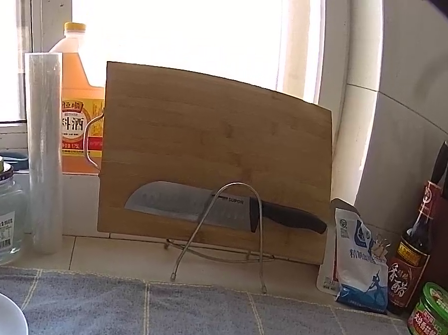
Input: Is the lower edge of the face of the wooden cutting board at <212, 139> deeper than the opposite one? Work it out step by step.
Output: Normal (right, down, forward): x=0.31, y=-0.13, z=-0.94
Result: No.
